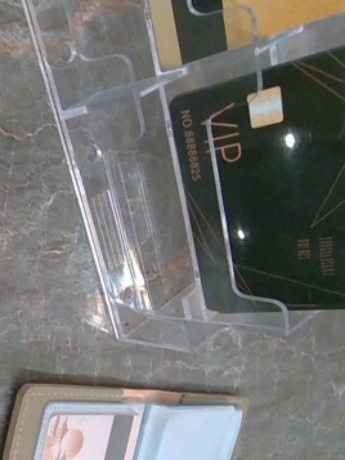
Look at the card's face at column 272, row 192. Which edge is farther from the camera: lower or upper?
Lower.
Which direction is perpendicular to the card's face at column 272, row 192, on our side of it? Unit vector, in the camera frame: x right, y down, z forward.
x=-0.16, y=0.40, z=-0.90
